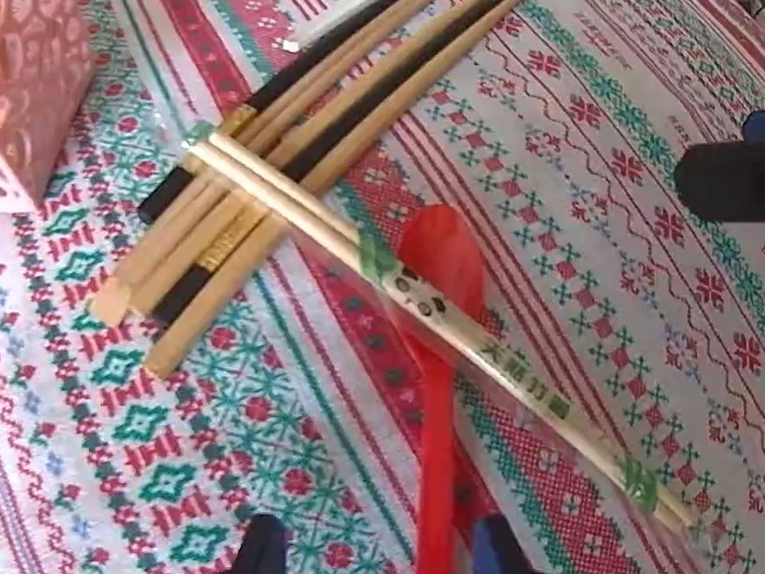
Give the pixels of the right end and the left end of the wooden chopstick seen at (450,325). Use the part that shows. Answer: (687,530) and (197,137)
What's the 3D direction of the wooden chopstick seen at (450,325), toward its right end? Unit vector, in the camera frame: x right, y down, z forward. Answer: (0.78, 0.61, -0.13)
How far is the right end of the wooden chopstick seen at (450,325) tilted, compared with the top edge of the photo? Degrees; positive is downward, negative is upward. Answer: 39
